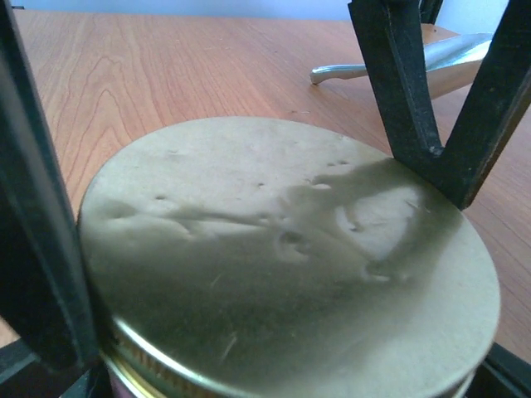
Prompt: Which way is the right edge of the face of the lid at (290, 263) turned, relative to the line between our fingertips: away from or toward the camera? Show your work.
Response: Normal (right, down, forward): x=0.17, y=-0.75, z=-0.64
Line between the fingertips: x=1.00, y=0.01, z=-0.02
Result: away

